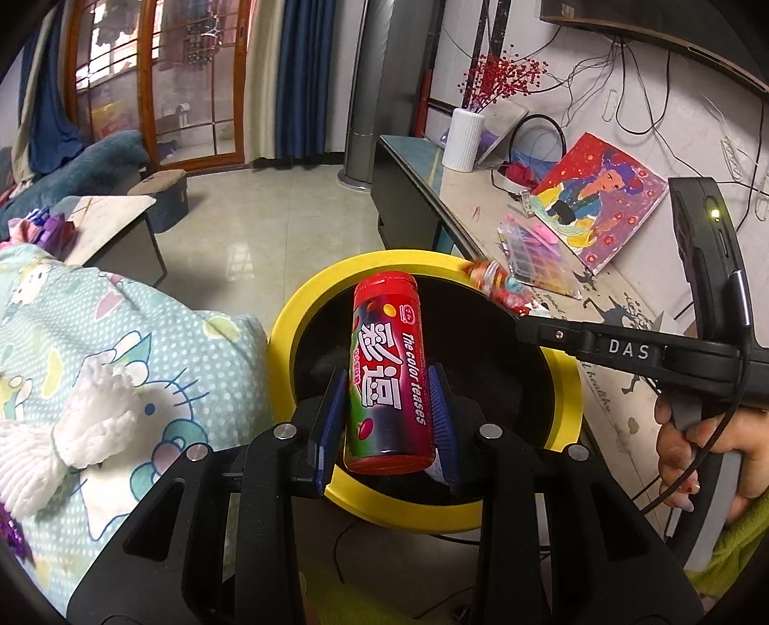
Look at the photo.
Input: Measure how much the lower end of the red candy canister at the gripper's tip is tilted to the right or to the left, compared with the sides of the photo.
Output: Right by 1°.
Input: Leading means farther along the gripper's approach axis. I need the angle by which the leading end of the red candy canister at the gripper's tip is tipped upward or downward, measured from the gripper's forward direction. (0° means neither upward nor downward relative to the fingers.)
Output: Up by 32°.
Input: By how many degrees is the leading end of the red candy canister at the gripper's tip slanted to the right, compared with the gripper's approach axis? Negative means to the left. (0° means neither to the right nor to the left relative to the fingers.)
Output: 0
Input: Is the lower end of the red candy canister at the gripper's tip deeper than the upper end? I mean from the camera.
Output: No.
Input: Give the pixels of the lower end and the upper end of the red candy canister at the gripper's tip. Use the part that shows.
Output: x=389, y=474 and x=385, y=271
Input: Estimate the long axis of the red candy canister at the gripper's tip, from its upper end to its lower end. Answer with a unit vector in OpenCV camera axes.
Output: x=0.01, y=0.75, z=-0.66
